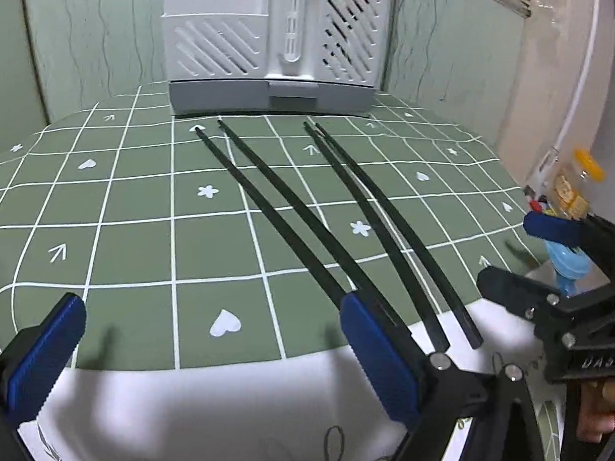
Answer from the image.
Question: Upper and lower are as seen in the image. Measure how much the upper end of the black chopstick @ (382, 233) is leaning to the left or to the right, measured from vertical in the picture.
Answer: 32° left

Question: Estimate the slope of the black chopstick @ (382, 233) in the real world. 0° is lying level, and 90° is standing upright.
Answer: 0°

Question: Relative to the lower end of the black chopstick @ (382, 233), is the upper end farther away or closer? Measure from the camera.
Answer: farther away

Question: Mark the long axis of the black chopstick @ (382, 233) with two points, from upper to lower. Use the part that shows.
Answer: (304, 123) and (444, 351)

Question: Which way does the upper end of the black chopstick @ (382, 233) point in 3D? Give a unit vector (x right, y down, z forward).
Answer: [-0.32, -0.70, 0.63]

